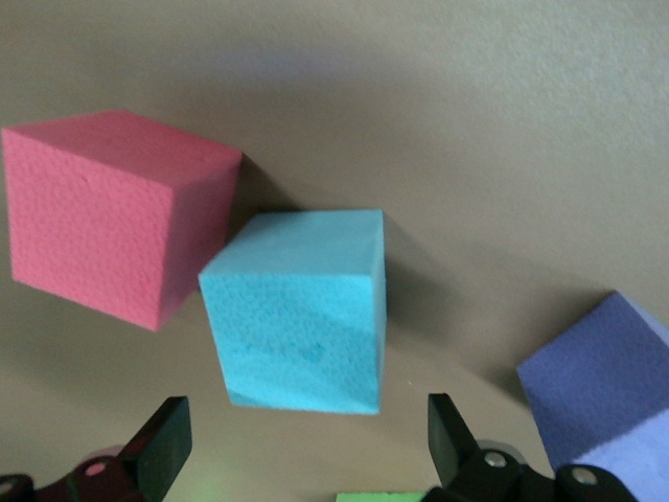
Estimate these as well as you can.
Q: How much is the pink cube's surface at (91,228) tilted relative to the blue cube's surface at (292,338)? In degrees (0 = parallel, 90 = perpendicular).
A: 1°.
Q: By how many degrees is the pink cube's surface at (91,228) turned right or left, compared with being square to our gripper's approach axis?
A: Left by 11°.
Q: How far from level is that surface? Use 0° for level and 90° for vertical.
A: 1°.
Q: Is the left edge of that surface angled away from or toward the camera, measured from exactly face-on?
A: Away.
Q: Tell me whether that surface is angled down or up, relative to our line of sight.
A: Down.
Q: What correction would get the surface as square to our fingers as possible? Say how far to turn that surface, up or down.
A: Turn it up by 16°.
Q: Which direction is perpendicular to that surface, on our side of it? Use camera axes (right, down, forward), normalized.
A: [-0.18, 0.38, -0.91]
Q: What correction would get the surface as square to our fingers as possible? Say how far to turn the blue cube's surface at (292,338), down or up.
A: Turn it up by 17°.
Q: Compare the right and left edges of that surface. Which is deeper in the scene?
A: Left.
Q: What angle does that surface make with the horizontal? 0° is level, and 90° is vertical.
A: 1°.
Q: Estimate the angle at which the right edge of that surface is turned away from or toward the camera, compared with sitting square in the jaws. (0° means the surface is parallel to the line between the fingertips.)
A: Toward by 10°.
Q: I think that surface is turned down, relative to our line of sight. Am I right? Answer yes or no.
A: Yes.
